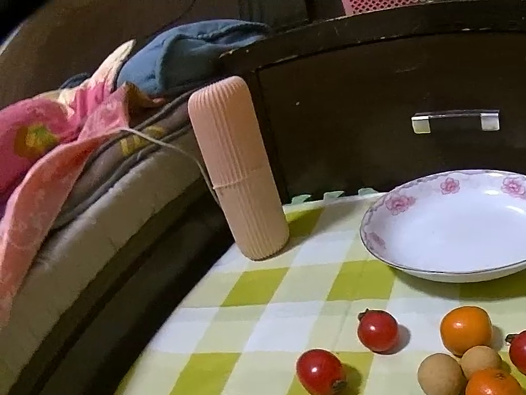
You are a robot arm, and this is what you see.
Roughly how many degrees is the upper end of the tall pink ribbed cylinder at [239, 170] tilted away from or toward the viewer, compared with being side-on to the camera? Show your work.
Ends: upper [214, 83]; lower [269, 258]
Axis, lower to upper (right, down, forward): [-0.32, -0.88, -0.35]
Result: toward the viewer by 16 degrees
